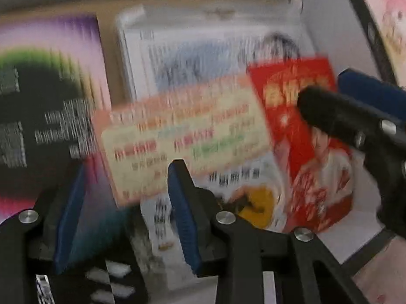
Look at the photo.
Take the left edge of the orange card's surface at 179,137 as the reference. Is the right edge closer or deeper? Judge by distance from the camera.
deeper
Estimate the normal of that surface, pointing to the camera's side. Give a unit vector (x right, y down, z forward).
[0.37, -0.10, -0.92]
